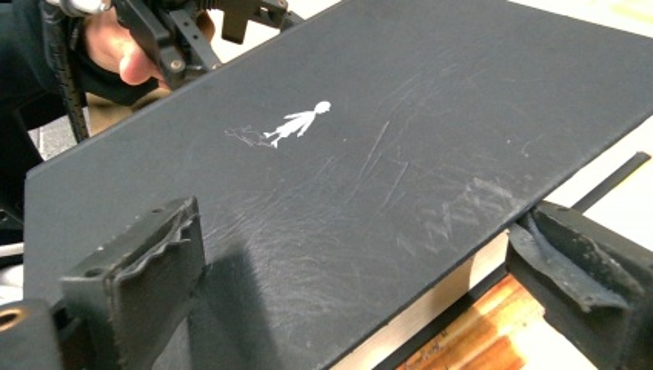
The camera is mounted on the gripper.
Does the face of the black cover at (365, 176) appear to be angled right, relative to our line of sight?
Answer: no
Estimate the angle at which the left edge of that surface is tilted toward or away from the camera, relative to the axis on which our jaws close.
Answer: away by 13 degrees
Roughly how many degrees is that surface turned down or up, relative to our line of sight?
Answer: up by 37 degrees
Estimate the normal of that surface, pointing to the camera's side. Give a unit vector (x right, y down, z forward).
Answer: (-0.21, -0.58, -0.79)
